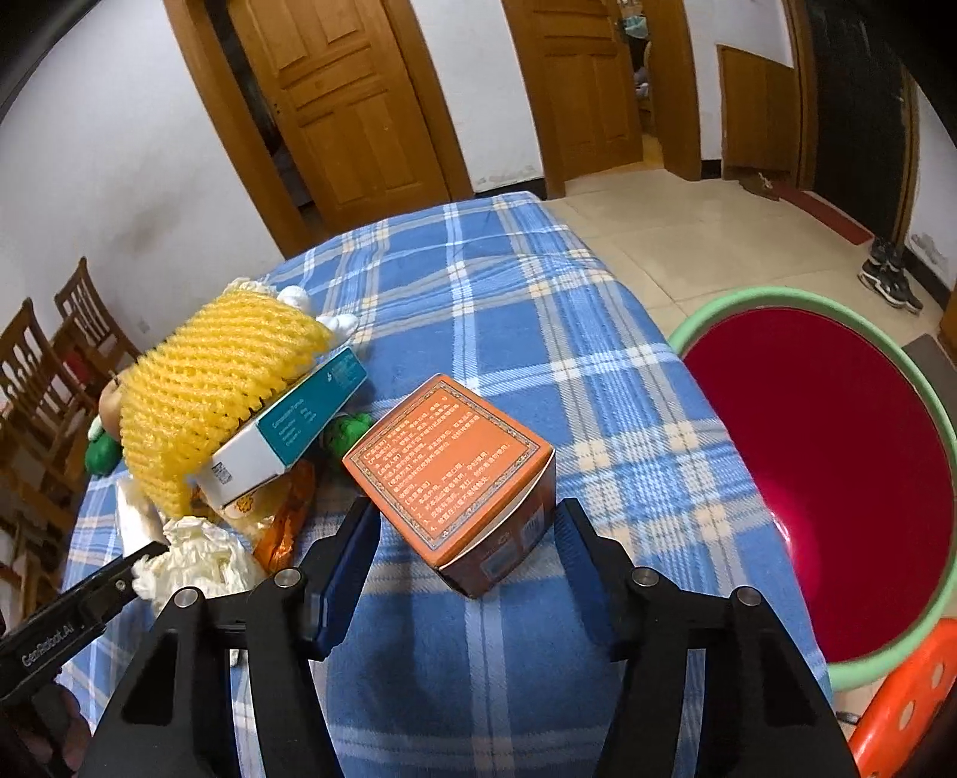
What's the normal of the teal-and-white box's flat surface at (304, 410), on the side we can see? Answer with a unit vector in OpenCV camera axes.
x=0.88, y=-0.43, z=-0.22
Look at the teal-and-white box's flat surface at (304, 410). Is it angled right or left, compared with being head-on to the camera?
right
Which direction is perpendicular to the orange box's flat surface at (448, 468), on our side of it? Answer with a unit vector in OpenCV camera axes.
x=-0.16, y=-0.65, z=-0.74
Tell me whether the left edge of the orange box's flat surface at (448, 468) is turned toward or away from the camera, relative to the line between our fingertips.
away from the camera
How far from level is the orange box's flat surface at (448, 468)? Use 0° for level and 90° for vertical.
4 deg
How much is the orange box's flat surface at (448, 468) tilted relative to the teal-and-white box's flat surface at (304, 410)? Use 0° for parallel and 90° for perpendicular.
73 deg
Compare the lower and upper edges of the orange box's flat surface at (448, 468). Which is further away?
the upper edge
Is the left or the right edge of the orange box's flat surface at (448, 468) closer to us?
the right edge
